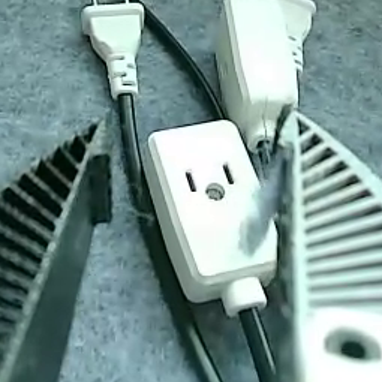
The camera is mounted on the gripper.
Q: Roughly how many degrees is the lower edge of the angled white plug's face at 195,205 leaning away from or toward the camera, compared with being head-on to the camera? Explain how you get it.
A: Normal (right, down, forward): x=0.13, y=-0.54, z=-0.83
Result: toward the camera by 32°
